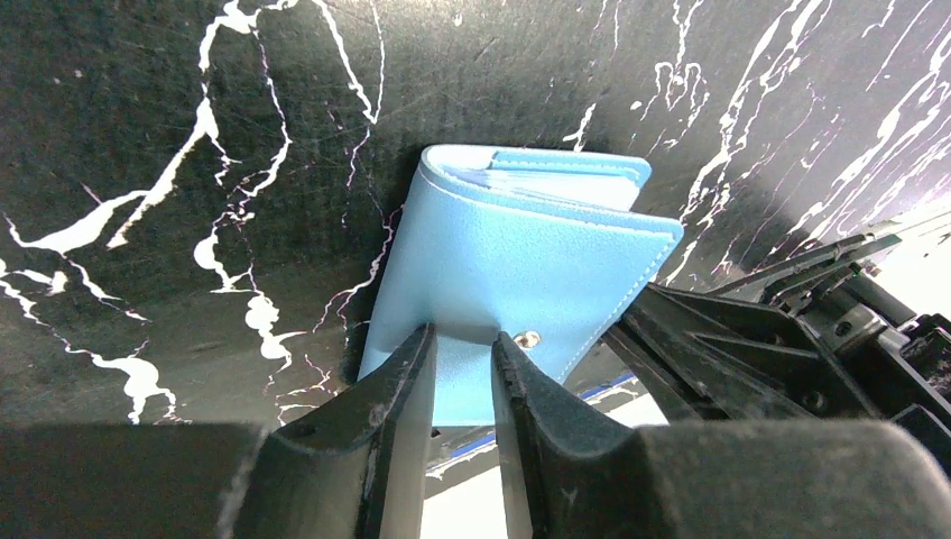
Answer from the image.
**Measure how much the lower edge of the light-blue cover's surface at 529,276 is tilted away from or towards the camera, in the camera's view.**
48 degrees away

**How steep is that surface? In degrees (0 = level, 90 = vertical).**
20 degrees

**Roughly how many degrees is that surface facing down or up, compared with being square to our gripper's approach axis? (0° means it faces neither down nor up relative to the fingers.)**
4 degrees up

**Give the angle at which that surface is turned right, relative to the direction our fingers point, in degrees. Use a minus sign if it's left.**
8

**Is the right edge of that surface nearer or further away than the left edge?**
further away

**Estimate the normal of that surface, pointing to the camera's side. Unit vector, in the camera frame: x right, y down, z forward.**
[0.14, 0.72, -0.68]

